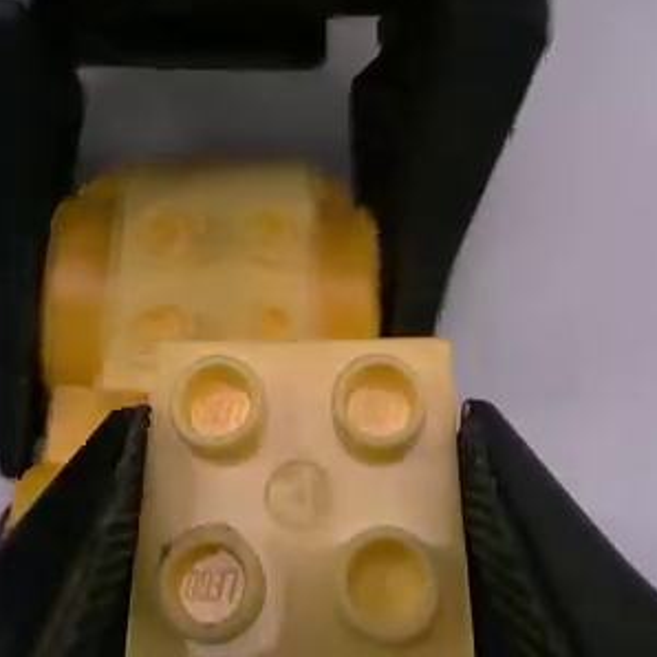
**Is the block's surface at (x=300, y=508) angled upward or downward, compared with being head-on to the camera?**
Up.

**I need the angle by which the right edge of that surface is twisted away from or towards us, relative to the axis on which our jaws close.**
0°.

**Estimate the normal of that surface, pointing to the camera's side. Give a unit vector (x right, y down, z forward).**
[0.02, -0.32, -0.95]

